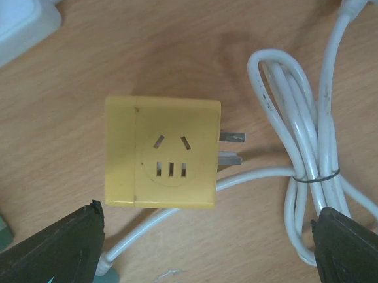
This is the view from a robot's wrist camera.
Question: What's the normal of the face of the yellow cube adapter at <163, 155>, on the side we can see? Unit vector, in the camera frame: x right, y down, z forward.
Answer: x=0.00, y=0.16, z=-0.99

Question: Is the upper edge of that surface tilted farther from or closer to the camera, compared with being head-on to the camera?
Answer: closer

